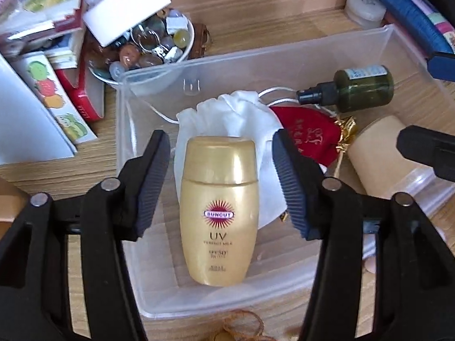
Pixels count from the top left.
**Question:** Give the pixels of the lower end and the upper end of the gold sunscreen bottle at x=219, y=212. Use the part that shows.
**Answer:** x=218, y=286 and x=221, y=136

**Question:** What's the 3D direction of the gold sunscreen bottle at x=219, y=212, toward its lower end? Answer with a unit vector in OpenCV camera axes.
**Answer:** x=-0.02, y=0.97, z=0.26

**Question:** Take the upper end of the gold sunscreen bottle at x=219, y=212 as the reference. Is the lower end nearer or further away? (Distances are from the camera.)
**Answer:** further away

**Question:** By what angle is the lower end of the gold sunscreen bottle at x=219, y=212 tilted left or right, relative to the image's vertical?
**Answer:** left by 1 degree

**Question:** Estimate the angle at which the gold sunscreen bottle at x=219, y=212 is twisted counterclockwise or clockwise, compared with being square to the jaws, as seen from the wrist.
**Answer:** clockwise by 1 degree

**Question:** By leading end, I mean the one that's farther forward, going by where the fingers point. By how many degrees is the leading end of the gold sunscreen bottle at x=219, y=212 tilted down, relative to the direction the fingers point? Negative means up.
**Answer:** -68

